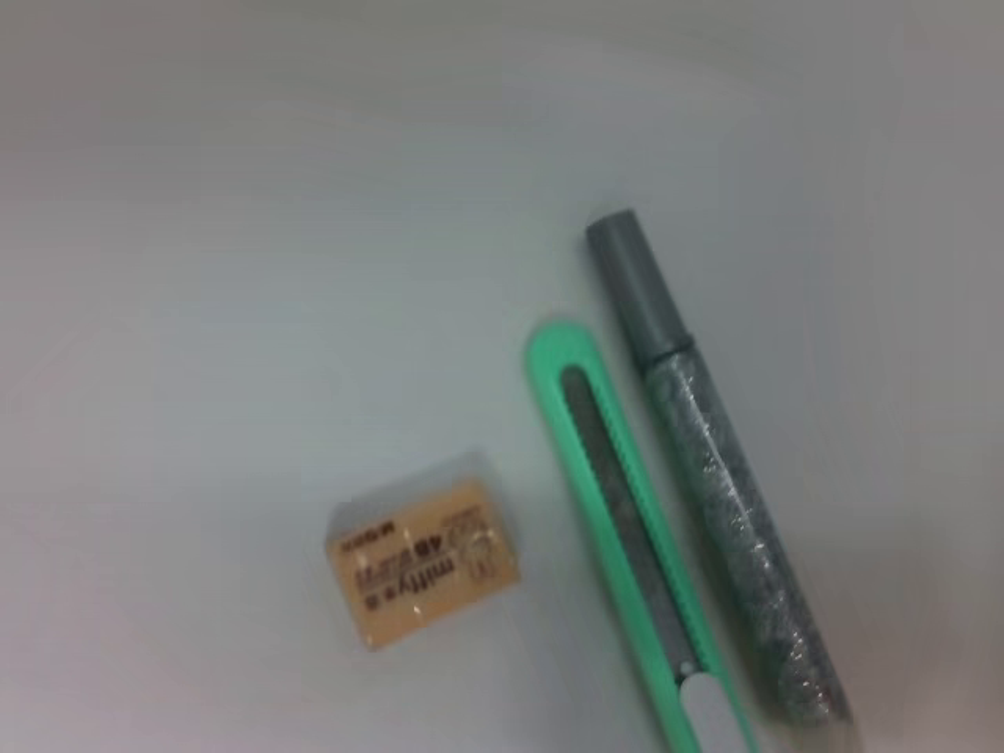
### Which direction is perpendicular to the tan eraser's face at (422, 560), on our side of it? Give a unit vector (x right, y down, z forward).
x=0.23, y=-0.21, z=-0.95

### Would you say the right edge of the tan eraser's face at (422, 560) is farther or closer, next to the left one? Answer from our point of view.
farther

